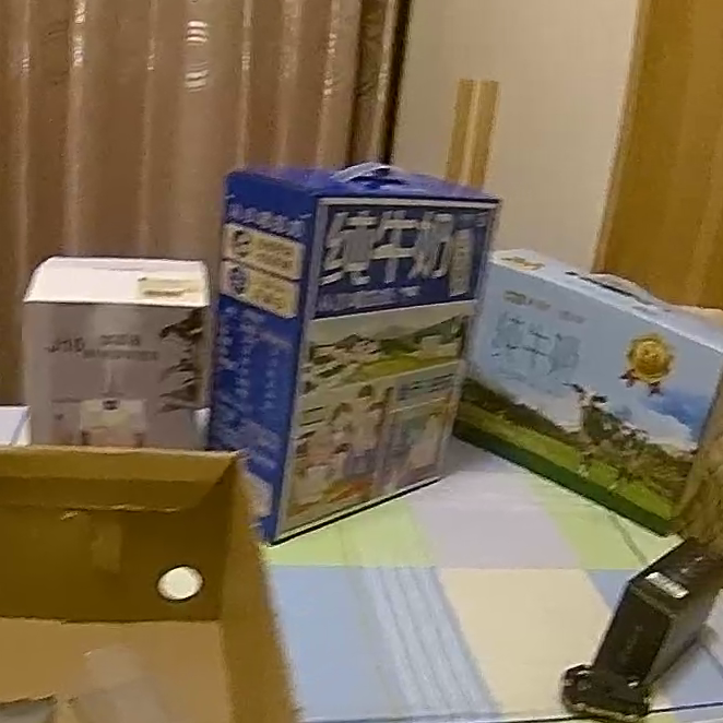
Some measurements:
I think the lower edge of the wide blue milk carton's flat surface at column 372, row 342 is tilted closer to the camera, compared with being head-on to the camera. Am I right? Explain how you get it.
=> Normal (right, down, forward): x=0.73, y=0.33, z=-0.60
Result: No.
